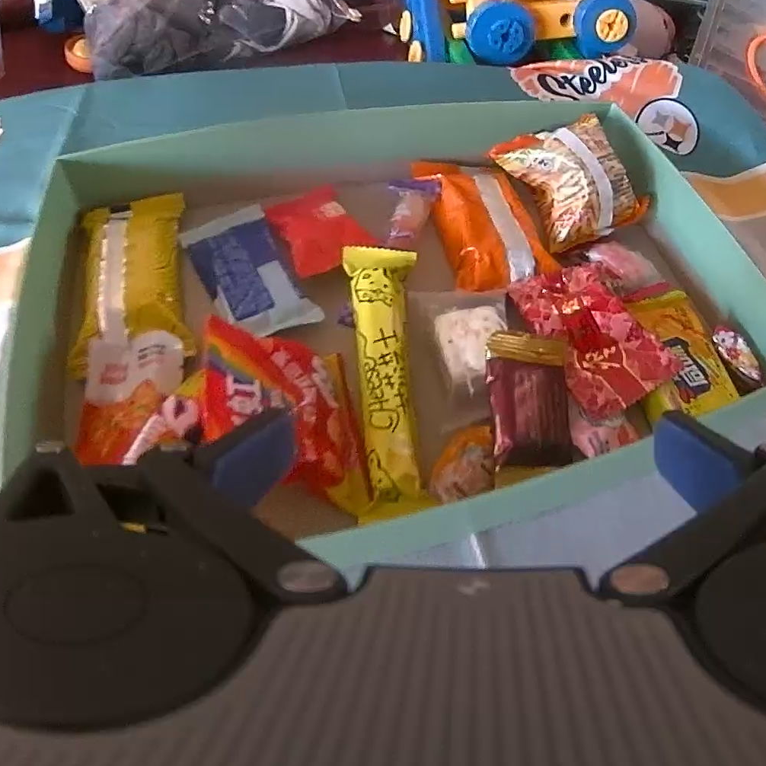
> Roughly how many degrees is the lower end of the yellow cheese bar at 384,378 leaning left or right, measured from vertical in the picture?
4 degrees right
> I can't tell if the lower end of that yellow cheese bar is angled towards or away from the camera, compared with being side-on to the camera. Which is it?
Towards the camera
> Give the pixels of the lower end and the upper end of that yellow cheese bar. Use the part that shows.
395,510 and 377,245
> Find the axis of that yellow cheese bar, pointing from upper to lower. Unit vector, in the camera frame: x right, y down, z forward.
[0.05, 0.92, -0.40]
